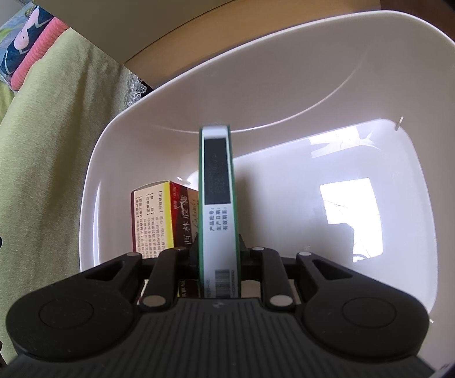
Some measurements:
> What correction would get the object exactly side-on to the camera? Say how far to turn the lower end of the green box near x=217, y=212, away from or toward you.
Turn it 18 degrees away from me
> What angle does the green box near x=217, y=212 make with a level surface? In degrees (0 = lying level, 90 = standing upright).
7 degrees
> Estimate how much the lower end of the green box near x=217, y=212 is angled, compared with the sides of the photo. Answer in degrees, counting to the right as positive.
3
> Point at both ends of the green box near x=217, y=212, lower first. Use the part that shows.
x=222, y=298 and x=213, y=126
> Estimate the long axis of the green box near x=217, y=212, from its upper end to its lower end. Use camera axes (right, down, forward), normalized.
[0.07, 0.93, -0.37]
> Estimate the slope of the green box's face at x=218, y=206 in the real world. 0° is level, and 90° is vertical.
30 degrees
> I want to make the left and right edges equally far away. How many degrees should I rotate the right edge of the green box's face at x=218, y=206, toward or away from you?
Turn it 1 degree toward me
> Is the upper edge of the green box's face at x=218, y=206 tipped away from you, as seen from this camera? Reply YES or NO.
YES
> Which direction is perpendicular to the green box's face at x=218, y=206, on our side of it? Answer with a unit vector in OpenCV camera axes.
[0.06, -0.37, -0.93]
